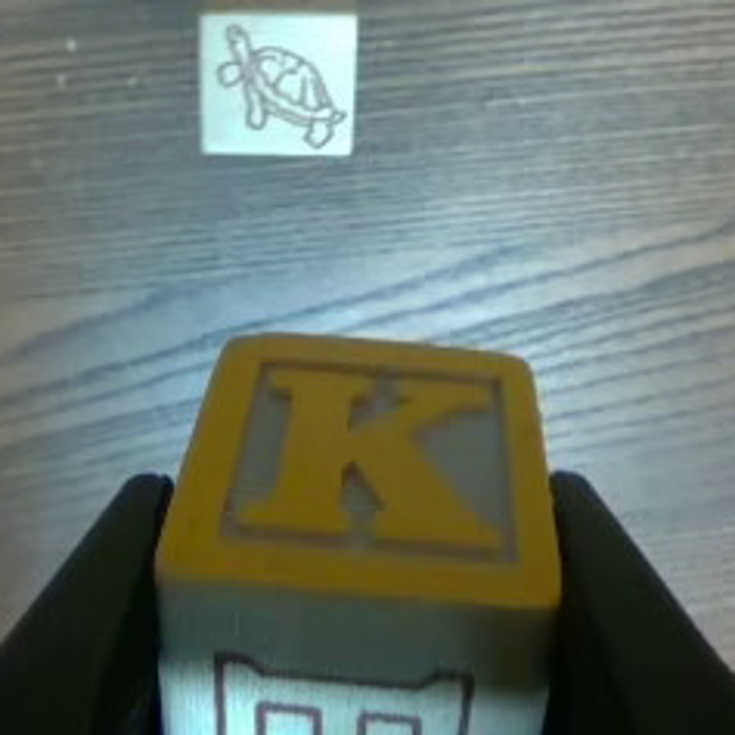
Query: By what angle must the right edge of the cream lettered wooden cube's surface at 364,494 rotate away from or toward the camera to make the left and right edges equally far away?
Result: turn it 3° toward the camera
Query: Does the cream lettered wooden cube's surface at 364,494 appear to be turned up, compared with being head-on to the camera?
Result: yes
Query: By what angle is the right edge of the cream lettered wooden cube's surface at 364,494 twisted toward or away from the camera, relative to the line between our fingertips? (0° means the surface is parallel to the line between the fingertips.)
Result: 0°
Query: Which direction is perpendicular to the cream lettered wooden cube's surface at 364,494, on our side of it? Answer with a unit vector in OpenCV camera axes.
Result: x=0.04, y=-0.73, z=-0.68
